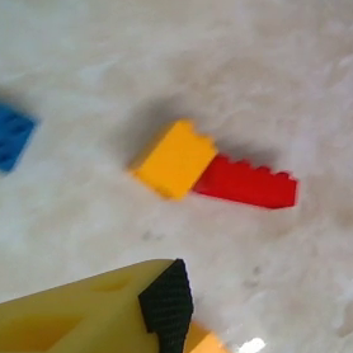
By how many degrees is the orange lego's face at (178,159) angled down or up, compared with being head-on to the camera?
2° up
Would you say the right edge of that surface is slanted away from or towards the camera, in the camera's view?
away from the camera
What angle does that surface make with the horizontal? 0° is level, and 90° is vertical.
2°
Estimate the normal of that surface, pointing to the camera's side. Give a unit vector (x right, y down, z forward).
x=0.29, y=-0.01, z=-0.96
